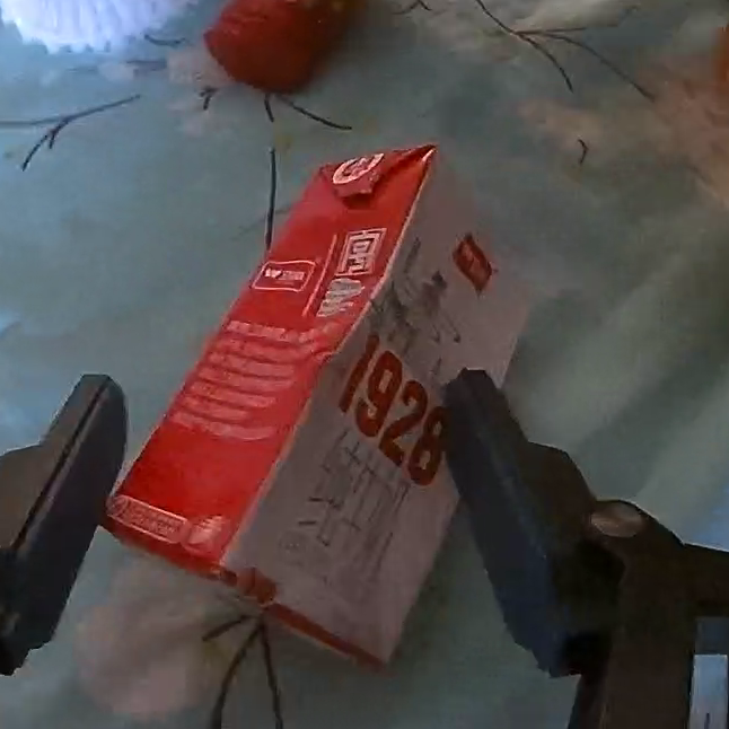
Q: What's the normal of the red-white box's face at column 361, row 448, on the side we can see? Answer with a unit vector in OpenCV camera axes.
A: x=0.73, y=0.00, z=-0.69
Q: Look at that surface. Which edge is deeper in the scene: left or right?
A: the right edge
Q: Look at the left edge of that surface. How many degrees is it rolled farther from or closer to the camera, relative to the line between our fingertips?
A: 39 deg closer to the camera
